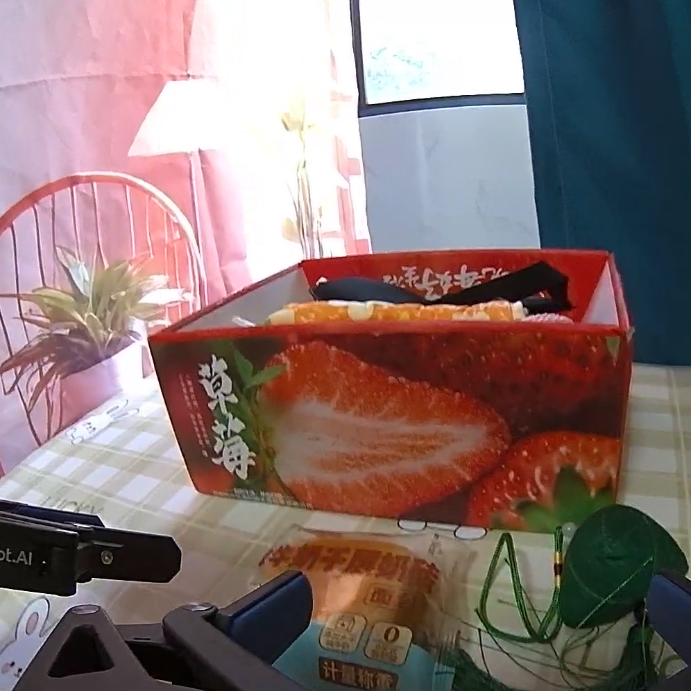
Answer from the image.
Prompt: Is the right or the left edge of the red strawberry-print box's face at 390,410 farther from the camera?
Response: The left edge.

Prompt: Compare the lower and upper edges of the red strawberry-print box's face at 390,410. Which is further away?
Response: The lower edge.

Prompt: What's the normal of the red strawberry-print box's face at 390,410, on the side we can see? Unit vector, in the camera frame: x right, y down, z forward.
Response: (-0.42, 0.34, -0.84)

